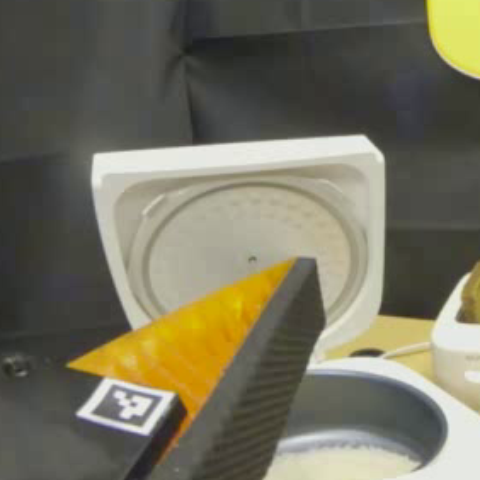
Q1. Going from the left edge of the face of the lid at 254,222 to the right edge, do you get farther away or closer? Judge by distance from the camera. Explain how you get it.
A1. Normal (right, down, forward): [0.17, 0.57, -0.80]
Result: farther away

